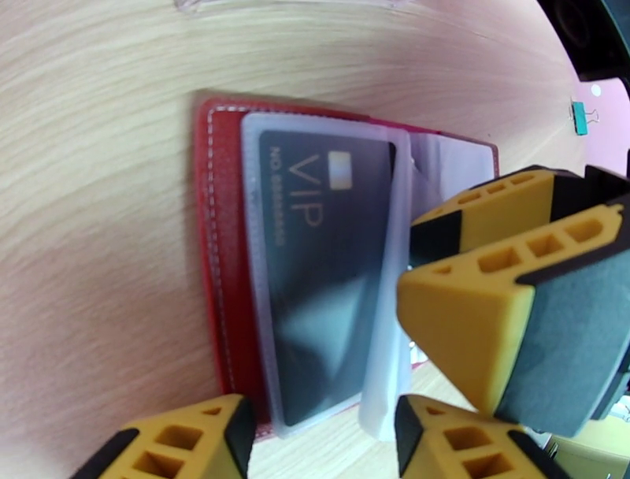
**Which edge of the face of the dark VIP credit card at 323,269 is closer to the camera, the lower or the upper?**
Upper.

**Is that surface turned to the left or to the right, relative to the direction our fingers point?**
Right.

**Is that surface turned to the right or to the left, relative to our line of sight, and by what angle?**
34° right.

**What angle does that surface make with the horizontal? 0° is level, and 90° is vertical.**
2°.

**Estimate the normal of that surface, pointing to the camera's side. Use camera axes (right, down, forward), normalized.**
[0.54, 0.09, -0.84]

